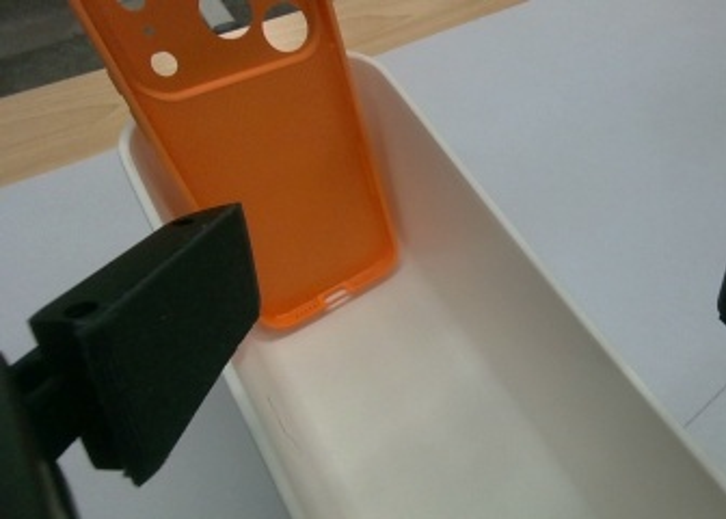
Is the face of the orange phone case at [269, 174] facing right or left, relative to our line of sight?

right

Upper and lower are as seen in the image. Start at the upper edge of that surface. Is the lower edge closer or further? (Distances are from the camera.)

further

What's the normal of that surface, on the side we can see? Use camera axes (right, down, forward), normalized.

(0.41, 0.46, -0.79)

